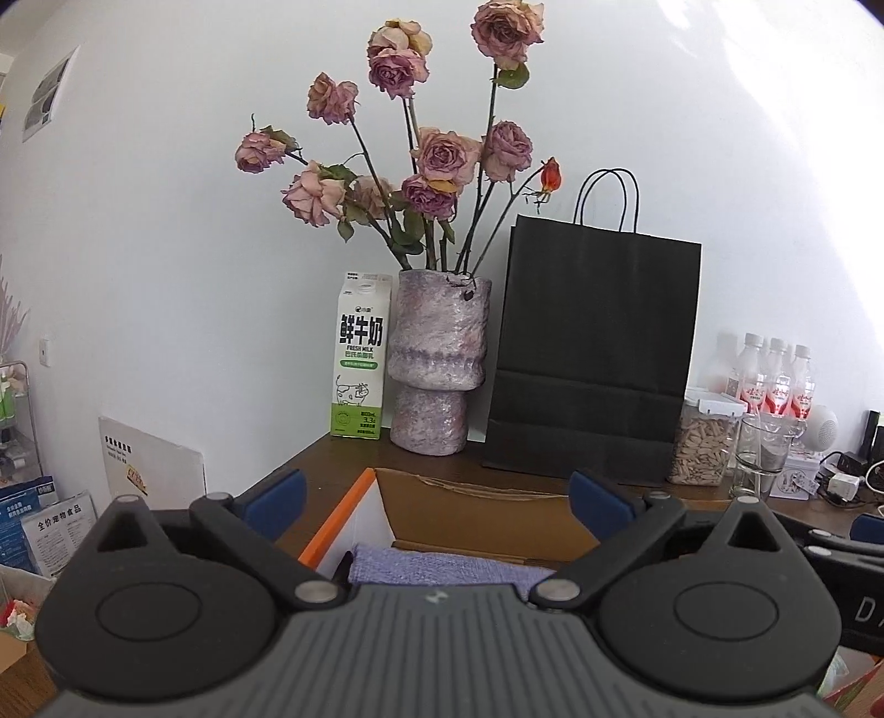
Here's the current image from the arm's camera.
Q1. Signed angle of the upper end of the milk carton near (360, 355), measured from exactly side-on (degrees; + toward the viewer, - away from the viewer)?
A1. 7

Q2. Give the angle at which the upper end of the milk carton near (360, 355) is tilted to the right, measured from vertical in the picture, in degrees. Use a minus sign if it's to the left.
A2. 4

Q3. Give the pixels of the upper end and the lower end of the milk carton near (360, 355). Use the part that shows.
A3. (367, 273) and (355, 437)

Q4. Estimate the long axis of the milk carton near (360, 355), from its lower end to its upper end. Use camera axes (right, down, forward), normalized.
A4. (0.09, -0.99, -0.11)

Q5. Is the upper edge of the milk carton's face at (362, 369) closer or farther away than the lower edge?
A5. Closer.

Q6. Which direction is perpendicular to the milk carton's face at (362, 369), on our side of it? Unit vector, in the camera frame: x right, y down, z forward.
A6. (0.07, 0.12, -0.99)

